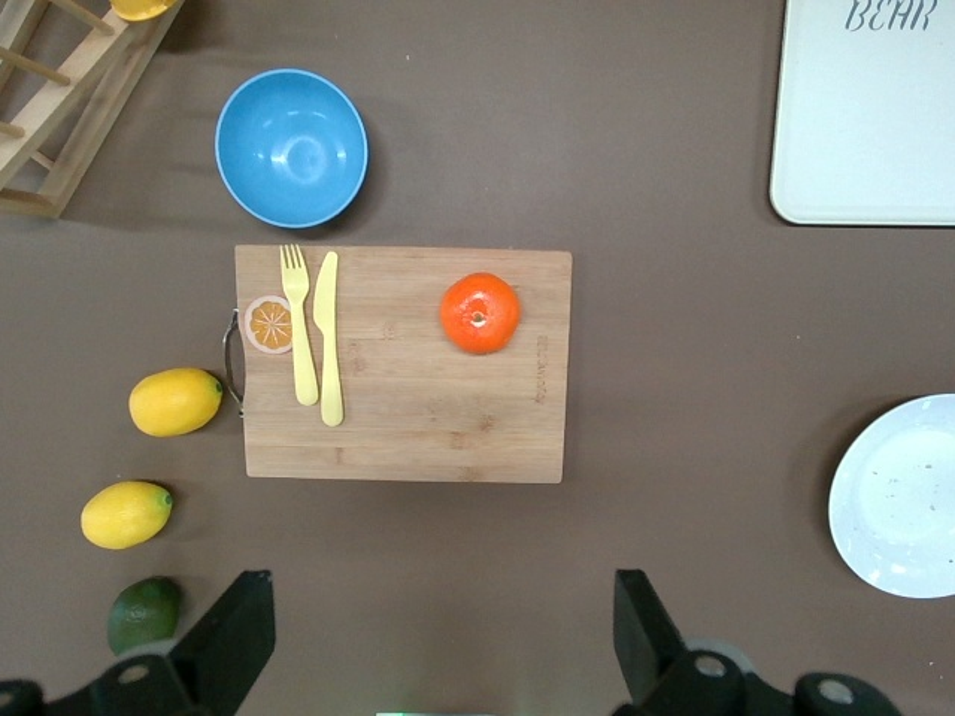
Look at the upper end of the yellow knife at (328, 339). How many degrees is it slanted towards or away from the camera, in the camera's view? 6° towards the camera.
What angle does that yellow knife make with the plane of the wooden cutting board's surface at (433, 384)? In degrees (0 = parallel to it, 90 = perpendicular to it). 1°.
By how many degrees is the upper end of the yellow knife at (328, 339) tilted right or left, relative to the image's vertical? 3° left.
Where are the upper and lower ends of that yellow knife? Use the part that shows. (323, 251) and (334, 425)
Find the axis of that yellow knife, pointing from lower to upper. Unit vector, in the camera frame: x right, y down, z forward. (-0.02, -0.99, -0.15)
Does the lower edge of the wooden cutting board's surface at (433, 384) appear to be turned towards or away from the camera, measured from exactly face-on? Away from the camera.
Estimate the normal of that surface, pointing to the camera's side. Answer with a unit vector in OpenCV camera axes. (0.00, 0.16, -0.99)
